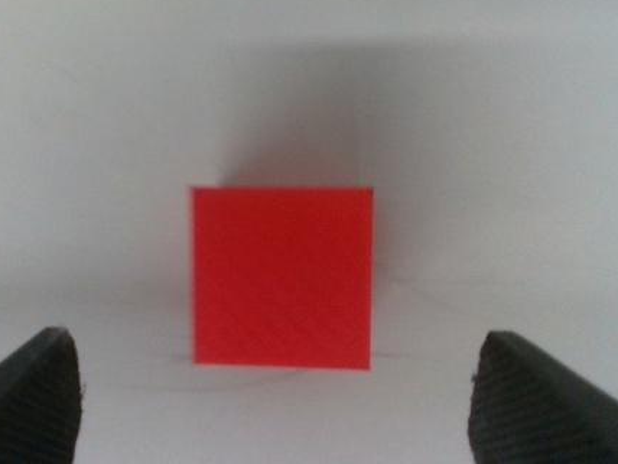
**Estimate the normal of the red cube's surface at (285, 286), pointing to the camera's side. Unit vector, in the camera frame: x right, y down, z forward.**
x=0.02, y=0.16, z=-0.99

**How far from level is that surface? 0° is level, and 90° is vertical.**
4°.

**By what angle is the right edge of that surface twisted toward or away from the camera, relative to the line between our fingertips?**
Toward the camera by 5°.

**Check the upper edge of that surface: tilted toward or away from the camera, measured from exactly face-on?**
Toward the camera.

